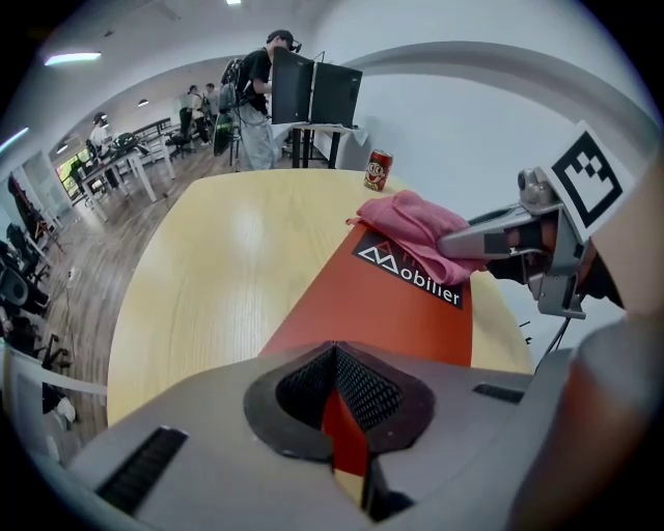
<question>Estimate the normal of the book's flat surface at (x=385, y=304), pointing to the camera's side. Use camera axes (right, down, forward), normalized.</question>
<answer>x=0.12, y=-0.60, z=-0.79</answer>
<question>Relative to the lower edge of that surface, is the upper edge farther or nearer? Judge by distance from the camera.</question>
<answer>Farther.</answer>
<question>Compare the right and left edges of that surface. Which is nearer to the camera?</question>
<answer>The left edge.</answer>
